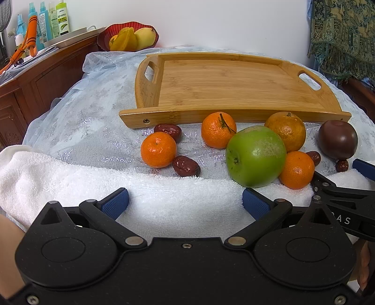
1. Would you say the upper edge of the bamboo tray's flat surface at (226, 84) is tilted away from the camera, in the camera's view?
yes
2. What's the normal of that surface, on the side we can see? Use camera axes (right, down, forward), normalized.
(0.00, -0.68, -0.74)
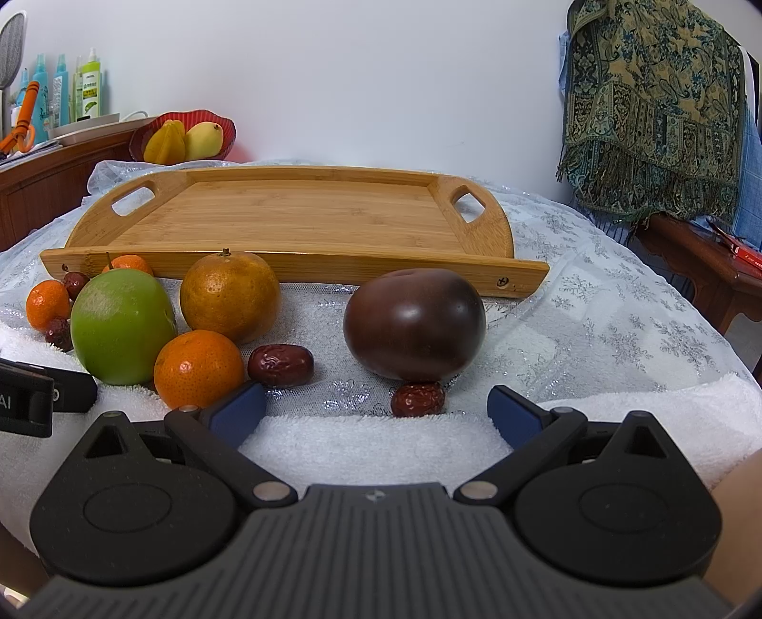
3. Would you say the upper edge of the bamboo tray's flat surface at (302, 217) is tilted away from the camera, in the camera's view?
yes
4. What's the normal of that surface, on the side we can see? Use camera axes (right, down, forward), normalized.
(0.08, -0.83, -0.56)
